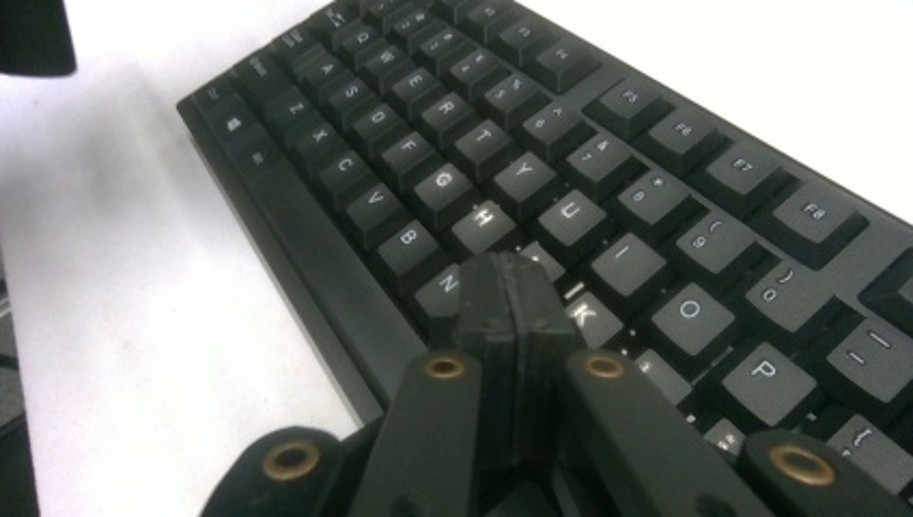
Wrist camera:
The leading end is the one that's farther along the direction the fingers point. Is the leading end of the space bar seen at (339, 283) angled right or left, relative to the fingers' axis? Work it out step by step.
Ends: upper (266, 173); lower (409, 388)
Axis, lower to upper (right, down, forward): (-0.57, -0.66, 0.49)
Fingers: (-0.01, -0.31, 0.95)
Result: Left.
